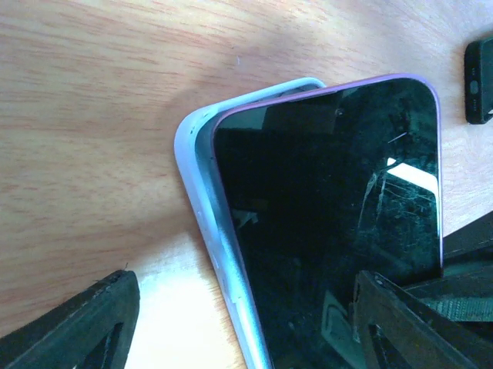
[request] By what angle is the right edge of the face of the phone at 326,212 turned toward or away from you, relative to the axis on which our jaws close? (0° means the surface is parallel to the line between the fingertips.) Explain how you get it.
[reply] Normal (right, down, forward): (0.00, 0.33, -0.94)
Line between the fingertips: (1.00, 0.01, -0.01)
Result: 0°.
